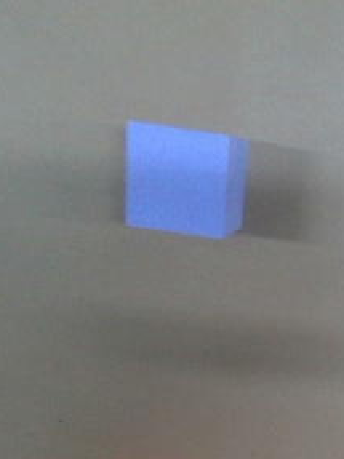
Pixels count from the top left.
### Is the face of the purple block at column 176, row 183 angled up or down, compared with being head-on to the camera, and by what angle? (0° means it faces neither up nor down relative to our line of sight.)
down by 4°

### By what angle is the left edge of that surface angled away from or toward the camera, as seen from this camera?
away by 16°

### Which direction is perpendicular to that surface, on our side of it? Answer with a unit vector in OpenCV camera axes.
(-0.28, 0.14, -0.95)

